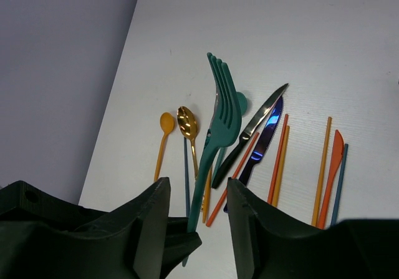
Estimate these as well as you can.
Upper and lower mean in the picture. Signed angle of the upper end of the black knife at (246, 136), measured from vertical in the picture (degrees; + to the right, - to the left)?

35

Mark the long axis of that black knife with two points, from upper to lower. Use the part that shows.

(284, 81) and (211, 186)

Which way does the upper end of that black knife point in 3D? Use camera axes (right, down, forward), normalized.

[0.54, -0.82, -0.17]

